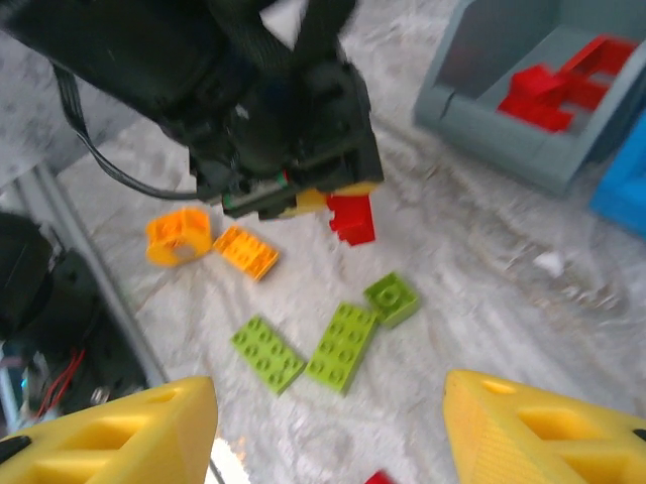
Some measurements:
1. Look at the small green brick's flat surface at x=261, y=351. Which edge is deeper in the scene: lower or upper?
the upper edge
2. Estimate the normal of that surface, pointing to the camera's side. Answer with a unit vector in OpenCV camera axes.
x=-0.20, y=-0.53, z=-0.82
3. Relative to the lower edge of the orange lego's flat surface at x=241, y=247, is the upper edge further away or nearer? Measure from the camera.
further away
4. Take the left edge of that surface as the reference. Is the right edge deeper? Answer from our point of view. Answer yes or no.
no
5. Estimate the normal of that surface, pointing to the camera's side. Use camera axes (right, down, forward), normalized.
x=-0.22, y=-0.46, z=-0.86
